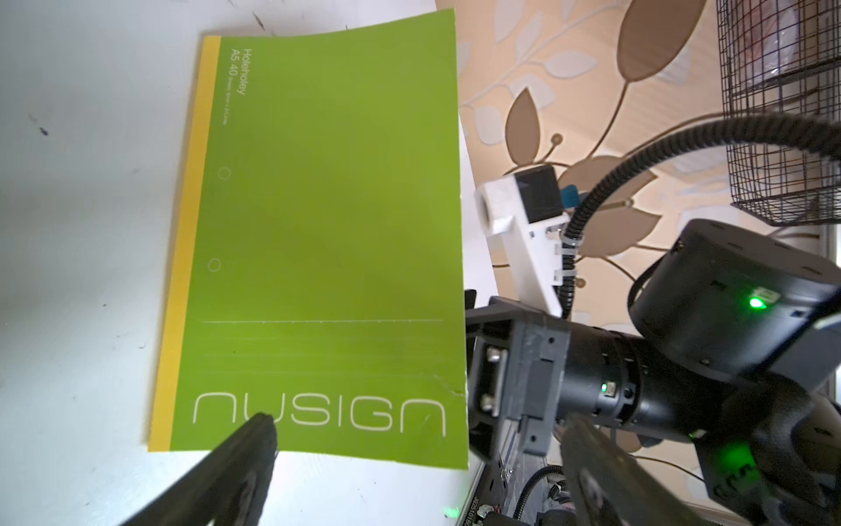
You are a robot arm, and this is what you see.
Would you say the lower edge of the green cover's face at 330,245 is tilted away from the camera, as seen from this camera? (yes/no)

No.

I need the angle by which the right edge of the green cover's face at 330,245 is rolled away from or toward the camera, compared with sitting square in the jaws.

Toward the camera by 8°.

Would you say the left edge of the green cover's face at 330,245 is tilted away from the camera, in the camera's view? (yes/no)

Yes.

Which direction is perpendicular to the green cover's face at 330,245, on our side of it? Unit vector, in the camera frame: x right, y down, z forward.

x=-0.13, y=-0.19, z=-0.97

